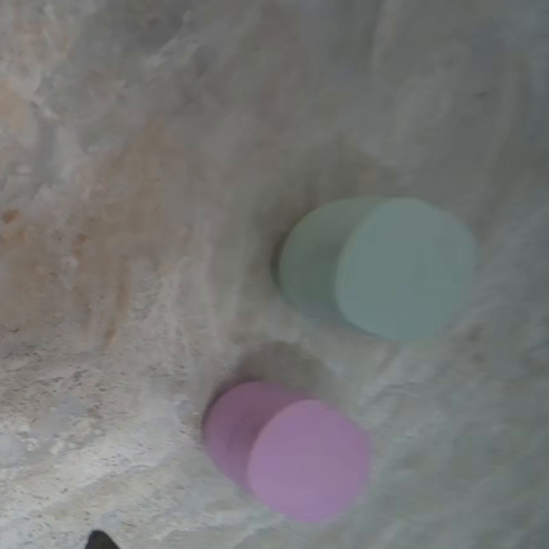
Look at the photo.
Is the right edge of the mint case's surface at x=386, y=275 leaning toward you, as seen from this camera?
No
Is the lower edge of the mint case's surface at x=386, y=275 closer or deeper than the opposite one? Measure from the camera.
Deeper
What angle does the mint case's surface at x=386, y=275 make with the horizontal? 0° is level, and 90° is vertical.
0 degrees
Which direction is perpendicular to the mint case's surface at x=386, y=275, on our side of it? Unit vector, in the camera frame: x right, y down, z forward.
[0.74, 0.19, -0.65]
